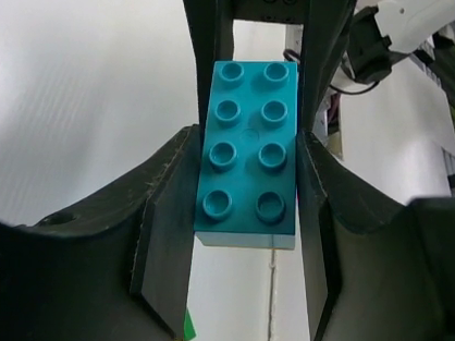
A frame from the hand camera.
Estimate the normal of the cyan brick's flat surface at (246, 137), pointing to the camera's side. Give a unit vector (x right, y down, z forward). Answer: [-0.11, -0.35, -0.93]
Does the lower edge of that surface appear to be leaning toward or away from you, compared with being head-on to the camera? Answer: Toward.
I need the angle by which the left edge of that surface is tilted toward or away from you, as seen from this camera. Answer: 5° away.
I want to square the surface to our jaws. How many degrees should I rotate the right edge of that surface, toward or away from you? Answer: Turn it 2° away from me.
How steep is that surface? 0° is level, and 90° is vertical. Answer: 47°.
